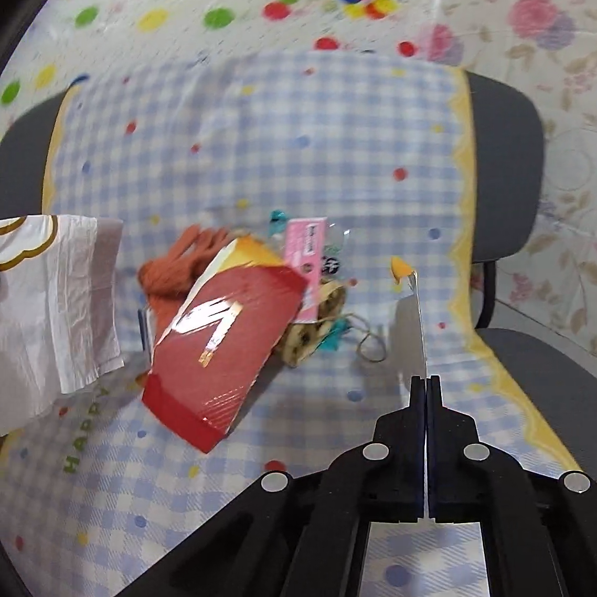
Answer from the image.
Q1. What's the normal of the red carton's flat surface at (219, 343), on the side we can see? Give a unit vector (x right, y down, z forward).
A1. [0.12, -0.22, -0.97]

